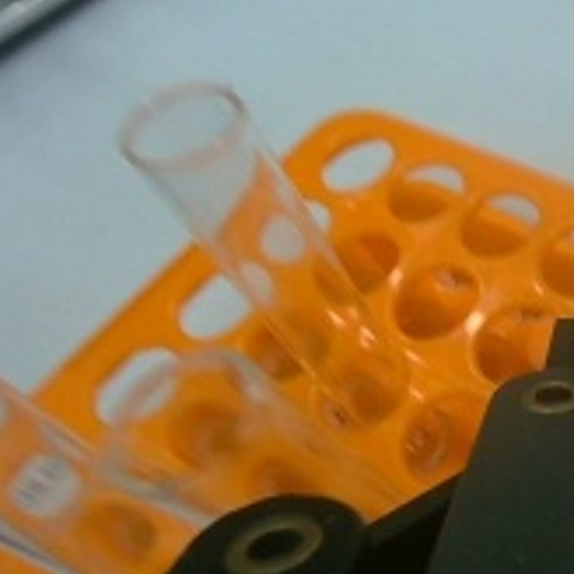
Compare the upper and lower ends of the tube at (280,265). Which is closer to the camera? The upper end
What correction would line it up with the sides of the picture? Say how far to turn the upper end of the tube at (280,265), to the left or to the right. Turn it 36° to the right
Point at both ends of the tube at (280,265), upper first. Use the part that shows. (158,95) and (388,414)
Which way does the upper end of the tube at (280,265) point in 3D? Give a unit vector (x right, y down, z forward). (-0.38, -0.58, -0.72)
